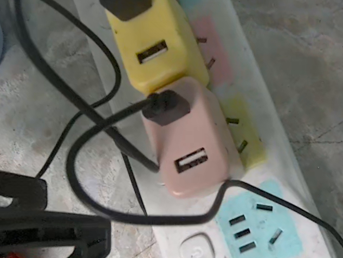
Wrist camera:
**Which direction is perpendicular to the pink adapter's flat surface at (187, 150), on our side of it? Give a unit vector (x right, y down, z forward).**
x=-0.18, y=-0.08, z=-0.98

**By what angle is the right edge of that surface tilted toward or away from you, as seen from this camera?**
Toward by 8°.

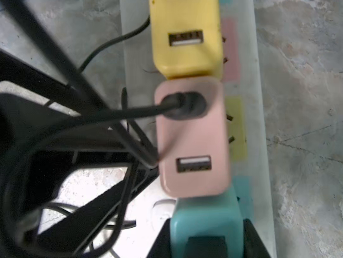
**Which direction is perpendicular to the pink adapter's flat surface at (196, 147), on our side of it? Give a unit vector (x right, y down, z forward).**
x=-0.11, y=0.04, z=-0.99

